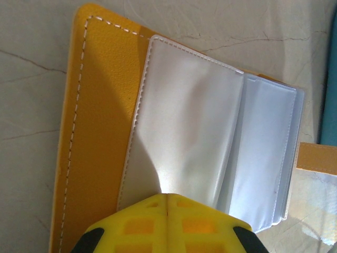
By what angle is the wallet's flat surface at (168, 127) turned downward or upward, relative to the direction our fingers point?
up by 14 degrees
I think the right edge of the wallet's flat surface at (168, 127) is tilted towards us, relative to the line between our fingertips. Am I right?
no
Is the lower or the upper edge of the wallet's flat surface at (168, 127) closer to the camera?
upper
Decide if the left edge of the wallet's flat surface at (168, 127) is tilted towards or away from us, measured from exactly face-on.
towards
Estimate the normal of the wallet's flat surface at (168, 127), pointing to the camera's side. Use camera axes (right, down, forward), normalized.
[0.53, 0.17, -0.83]
